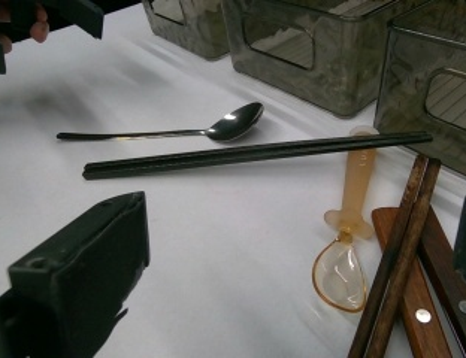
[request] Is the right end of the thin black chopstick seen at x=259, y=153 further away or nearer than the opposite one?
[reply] nearer
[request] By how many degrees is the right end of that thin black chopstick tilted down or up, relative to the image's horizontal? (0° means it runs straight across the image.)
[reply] up by 6°
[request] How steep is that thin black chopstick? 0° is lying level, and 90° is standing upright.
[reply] 4°
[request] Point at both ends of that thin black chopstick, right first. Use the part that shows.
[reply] x=432, y=134 and x=83, y=171
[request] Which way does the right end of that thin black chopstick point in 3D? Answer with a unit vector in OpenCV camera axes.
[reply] (0.96, -0.09, -0.27)
